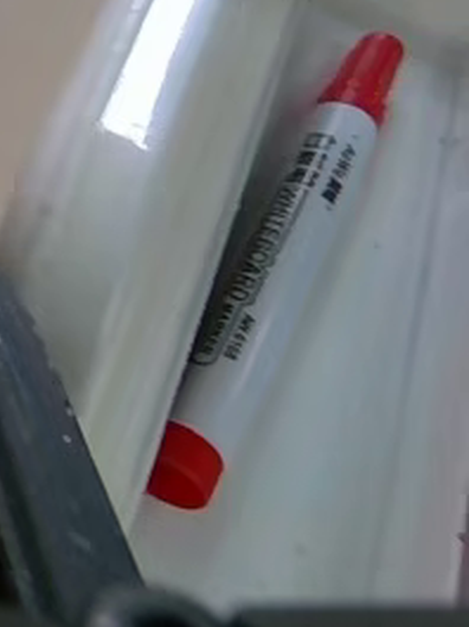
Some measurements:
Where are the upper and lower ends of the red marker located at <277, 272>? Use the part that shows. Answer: <389, 35> and <167, 503>
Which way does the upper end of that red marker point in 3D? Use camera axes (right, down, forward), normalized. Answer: (0.35, -0.72, 0.60)
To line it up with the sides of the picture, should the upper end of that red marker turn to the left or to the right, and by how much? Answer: turn it to the left by 25 degrees
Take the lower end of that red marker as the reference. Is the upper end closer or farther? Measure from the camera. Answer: farther
